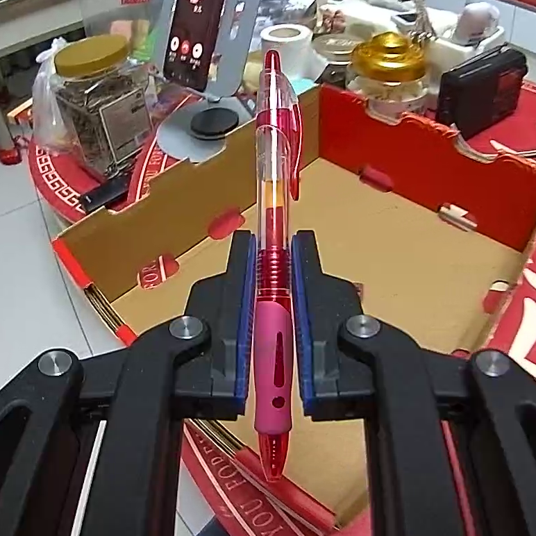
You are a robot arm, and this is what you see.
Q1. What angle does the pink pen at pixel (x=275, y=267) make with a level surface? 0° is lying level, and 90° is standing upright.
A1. 24°.

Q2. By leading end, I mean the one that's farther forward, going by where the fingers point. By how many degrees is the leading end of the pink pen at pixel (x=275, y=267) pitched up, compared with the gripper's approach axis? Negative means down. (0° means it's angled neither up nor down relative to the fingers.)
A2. 42

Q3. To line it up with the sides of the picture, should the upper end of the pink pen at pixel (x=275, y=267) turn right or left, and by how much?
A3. Turn it 1° left.

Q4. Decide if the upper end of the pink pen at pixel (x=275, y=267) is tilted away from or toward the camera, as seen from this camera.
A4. Away from the camera.

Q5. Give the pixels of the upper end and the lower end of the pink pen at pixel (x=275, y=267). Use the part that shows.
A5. (x=278, y=50) and (x=271, y=480)

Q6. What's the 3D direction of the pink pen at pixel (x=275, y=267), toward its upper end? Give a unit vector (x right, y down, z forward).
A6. x=0.02, y=-0.96, z=0.27

